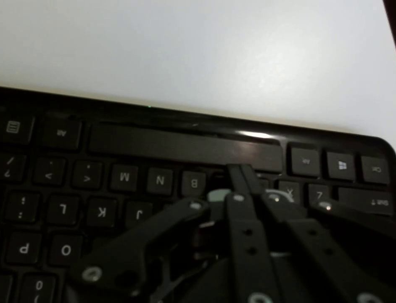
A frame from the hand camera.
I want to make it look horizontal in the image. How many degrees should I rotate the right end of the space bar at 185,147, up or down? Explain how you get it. Ends: right 283,159; left 89,136
Result: Turn it up by 7 degrees.
